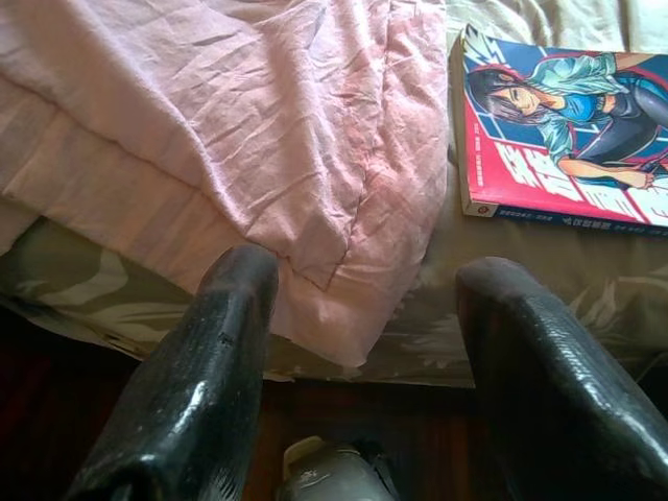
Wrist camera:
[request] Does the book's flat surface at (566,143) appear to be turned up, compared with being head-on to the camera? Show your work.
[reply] Normal (right, down, forward): (0.10, -0.42, -0.90)
Result: Yes
